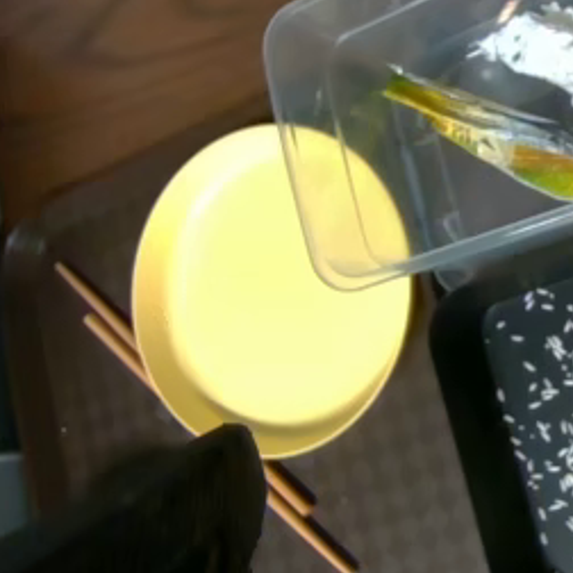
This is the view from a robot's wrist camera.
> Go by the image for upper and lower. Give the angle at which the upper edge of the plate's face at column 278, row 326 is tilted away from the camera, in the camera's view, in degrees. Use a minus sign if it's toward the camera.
-4
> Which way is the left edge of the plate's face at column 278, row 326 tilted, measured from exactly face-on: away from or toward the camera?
Away.
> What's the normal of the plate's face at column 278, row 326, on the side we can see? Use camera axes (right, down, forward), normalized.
x=-0.62, y=0.00, z=-0.78
